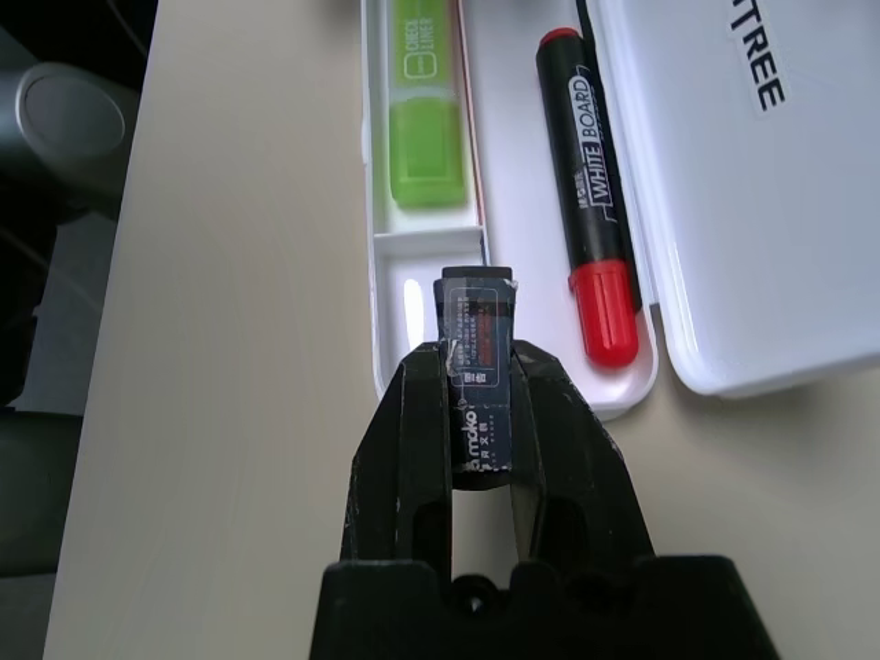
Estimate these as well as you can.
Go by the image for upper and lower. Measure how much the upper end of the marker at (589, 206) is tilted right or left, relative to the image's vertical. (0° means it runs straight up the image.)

10° left

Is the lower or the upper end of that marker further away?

upper

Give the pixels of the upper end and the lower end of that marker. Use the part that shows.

(557, 29) and (617, 368)

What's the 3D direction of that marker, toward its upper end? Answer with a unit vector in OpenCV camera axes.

(-0.09, -0.96, 0.25)

